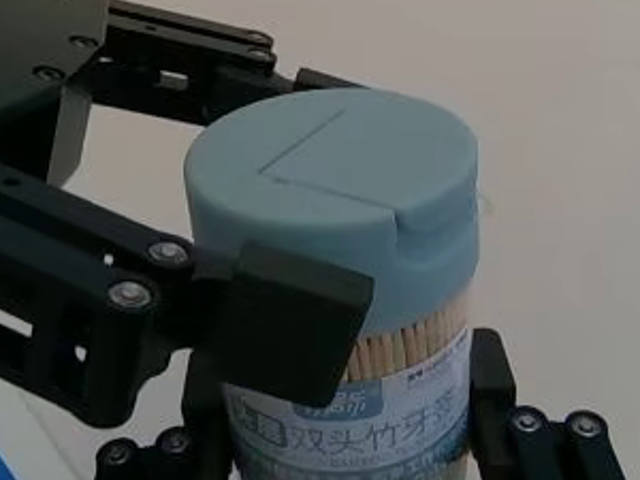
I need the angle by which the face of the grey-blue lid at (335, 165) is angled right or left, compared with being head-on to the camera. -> 1 degree left
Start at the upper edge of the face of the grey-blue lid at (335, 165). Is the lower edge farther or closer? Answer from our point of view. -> closer
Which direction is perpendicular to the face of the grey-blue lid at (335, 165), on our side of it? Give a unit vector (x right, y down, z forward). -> x=-0.02, y=-0.80, z=-0.60
